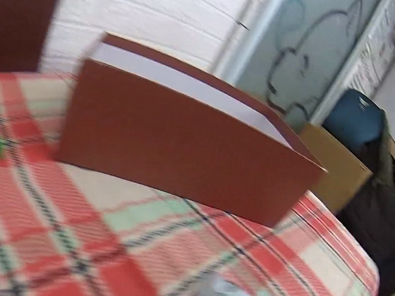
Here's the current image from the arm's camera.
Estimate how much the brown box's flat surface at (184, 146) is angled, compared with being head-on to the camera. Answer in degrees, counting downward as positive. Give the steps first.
Normal (right, down, forward): x=0.15, y=0.54, z=-0.83
Result: 33
